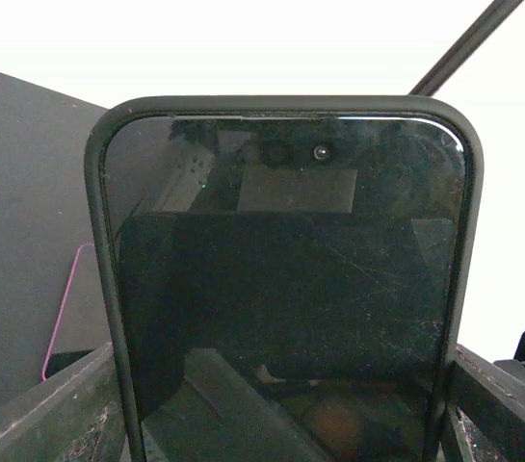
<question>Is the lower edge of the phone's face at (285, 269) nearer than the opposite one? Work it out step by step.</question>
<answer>Normal (right, down, forward): (-0.06, 0.26, -0.96)
Result: Nope.</answer>
